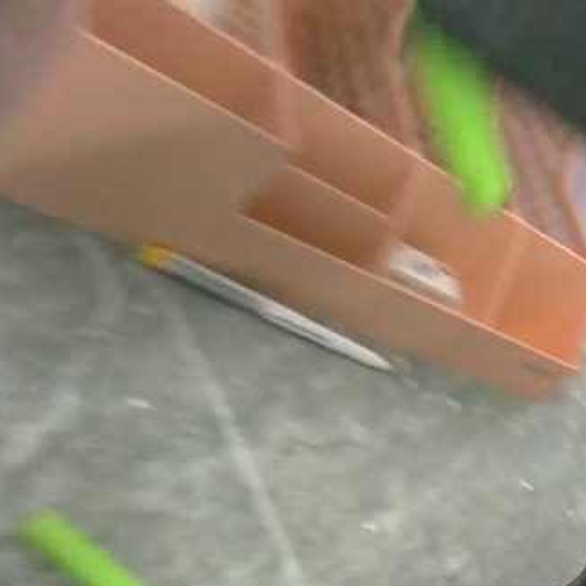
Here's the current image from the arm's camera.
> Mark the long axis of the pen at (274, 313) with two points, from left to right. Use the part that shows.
(138, 247) and (391, 369)
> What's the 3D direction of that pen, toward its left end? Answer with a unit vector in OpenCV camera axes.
(-0.84, -0.45, -0.31)
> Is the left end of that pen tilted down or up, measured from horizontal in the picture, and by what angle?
26 degrees up
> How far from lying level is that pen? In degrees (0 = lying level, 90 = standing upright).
1 degree
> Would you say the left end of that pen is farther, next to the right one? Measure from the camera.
No
